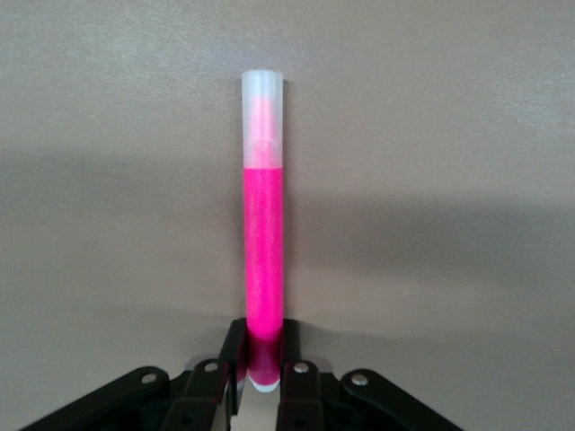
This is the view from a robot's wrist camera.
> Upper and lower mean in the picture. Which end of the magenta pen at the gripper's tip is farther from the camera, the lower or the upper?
the lower end
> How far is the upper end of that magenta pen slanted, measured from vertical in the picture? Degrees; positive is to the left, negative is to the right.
1
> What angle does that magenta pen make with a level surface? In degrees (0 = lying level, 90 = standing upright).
2°
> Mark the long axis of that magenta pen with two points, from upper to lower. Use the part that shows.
(261, 70) and (266, 391)
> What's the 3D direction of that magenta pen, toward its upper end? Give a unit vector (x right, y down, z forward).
x=0.00, y=-0.99, z=-0.16
